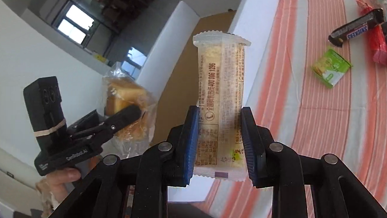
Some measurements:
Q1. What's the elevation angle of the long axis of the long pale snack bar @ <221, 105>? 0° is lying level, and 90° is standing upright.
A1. 24 deg

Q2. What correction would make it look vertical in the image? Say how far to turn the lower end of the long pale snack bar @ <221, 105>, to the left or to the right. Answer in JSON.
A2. {"turn": "right", "degrees": 4}

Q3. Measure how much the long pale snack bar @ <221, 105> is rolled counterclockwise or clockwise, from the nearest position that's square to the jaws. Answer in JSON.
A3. {"direction": "CW", "degrees": 3}

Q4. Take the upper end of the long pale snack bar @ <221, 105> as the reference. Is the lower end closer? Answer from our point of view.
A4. No

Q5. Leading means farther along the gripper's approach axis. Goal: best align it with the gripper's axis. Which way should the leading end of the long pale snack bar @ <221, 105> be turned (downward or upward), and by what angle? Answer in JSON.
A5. {"turn": "down", "degrees": 71}

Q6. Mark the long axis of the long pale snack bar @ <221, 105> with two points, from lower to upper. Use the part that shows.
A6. <216, 179> and <225, 31>

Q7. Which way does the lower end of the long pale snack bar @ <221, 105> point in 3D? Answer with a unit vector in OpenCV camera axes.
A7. [-0.05, 0.98, 0.18]

